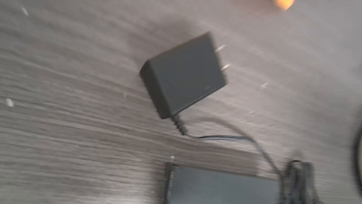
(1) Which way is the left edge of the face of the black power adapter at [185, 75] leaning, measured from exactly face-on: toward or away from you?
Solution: Toward.
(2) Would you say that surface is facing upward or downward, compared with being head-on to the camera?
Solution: Up.
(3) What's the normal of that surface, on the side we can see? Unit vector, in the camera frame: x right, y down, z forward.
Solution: (0.41, -0.18, -0.89)
